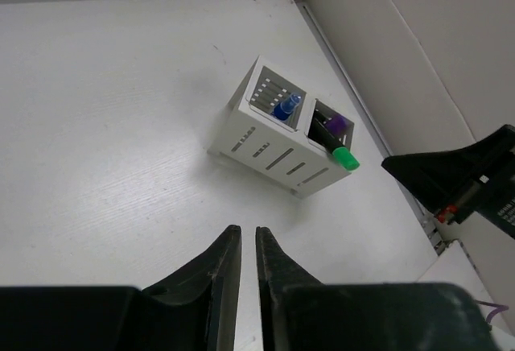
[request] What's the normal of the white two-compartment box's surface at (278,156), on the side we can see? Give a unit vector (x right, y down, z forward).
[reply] x=-0.25, y=0.83, z=-0.49
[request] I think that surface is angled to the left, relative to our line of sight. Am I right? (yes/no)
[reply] Yes.
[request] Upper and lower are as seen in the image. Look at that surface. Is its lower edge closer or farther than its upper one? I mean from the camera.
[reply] Farther.
